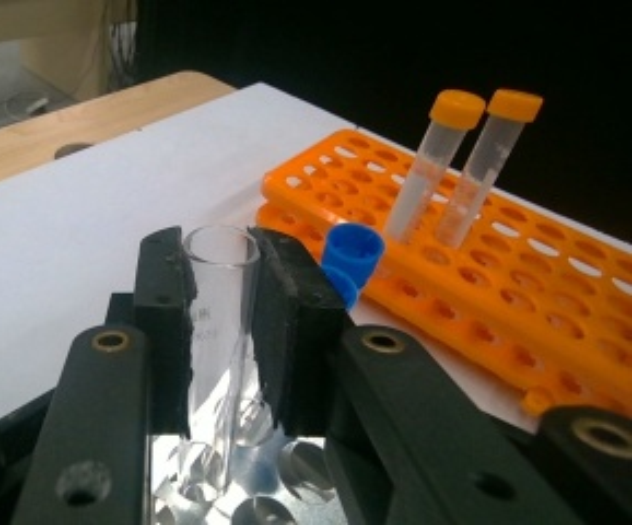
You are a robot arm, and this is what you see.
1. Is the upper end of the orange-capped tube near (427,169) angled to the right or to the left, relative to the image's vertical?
To the right.
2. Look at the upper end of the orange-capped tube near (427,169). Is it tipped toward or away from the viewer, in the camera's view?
Toward the viewer.
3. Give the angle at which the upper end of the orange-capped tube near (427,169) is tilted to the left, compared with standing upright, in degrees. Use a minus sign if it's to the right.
2
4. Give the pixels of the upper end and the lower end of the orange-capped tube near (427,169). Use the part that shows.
(465,92) and (393,238)
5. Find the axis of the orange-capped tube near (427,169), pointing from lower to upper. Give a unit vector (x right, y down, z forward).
x=0.27, y=-0.75, z=-0.60
